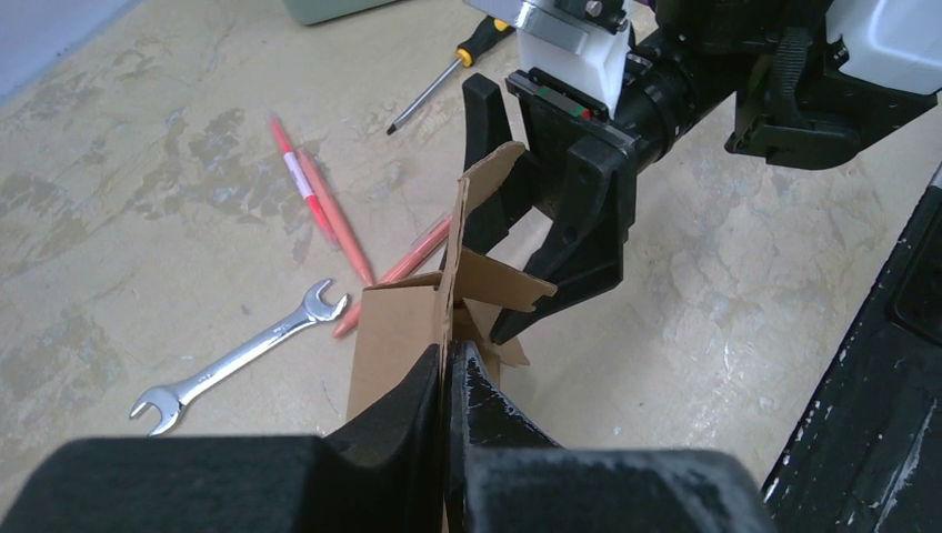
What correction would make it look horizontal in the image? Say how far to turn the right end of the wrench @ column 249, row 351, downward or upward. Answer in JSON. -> {"turn": "down", "degrees": 33}
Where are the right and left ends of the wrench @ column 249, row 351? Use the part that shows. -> column 343, row 291 and column 135, row 424
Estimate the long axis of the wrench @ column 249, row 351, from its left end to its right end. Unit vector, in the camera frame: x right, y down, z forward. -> (0.82, -0.54, 0.16)
